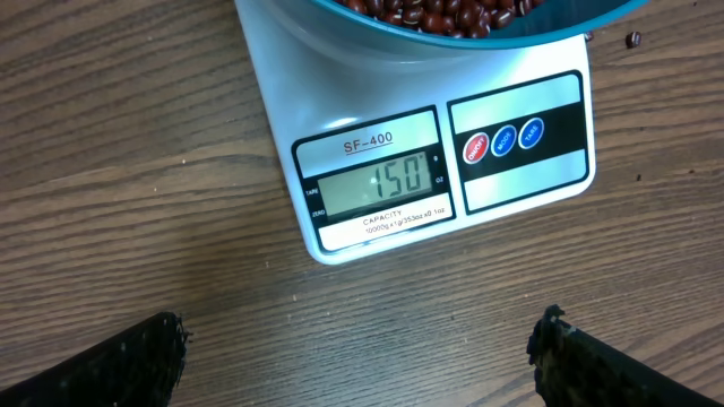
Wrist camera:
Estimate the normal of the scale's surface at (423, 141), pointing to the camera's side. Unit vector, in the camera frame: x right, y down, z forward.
(0.13, 0.21, -0.97)

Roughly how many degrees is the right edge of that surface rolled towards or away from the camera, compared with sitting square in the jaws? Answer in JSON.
{"direction": "away", "degrees": 8}

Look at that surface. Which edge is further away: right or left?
the right edge

